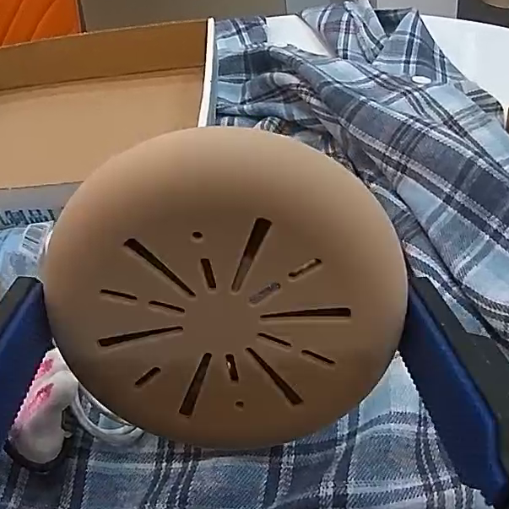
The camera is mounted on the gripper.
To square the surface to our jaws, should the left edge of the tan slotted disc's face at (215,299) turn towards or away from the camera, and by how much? Turn it towards the camera by 4°
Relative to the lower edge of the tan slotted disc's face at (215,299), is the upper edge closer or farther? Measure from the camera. Closer
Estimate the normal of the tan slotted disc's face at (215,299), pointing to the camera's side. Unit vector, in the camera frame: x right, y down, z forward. [-0.02, 0.40, -0.92]
